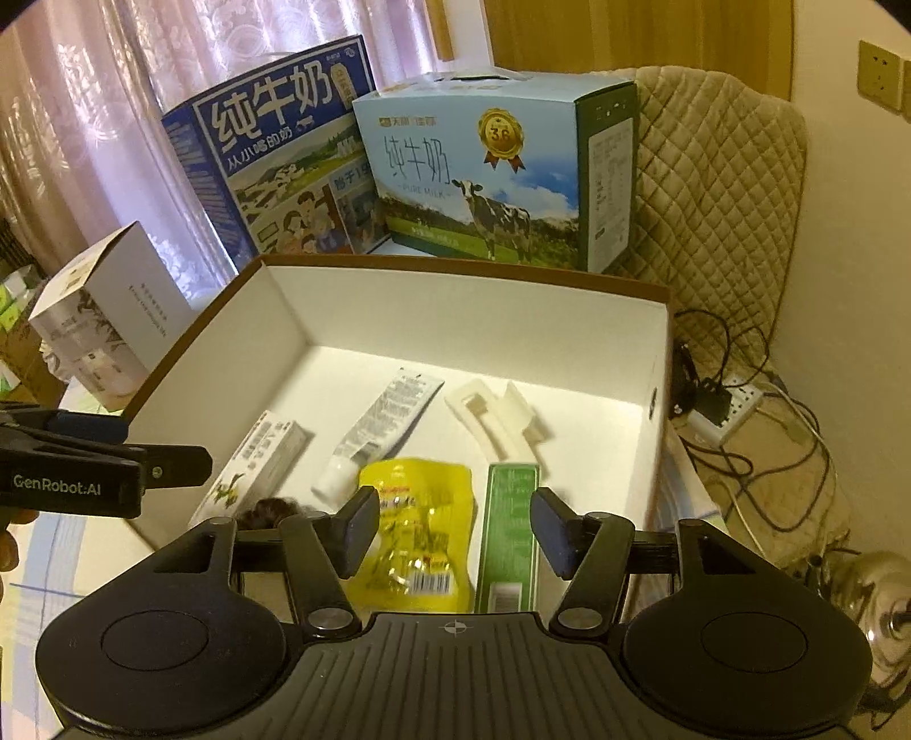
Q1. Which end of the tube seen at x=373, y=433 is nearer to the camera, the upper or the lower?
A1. Lower.

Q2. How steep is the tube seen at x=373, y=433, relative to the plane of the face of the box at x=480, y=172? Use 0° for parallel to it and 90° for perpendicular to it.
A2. 72 deg.

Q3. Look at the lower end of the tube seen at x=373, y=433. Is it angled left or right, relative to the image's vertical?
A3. Left.

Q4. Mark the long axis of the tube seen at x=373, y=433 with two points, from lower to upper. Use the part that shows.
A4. x=319, y=498 and x=428, y=368

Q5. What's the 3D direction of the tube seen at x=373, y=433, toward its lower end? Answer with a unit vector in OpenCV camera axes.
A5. x=-0.45, y=0.58, z=-0.68

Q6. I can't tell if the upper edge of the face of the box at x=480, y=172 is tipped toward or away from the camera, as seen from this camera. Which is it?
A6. Toward.

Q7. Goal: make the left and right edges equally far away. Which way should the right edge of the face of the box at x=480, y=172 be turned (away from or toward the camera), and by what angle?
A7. Turn it away from the camera by 42 deg.

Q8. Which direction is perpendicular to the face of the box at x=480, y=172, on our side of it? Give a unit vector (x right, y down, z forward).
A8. x=-0.66, y=0.62, z=-0.43

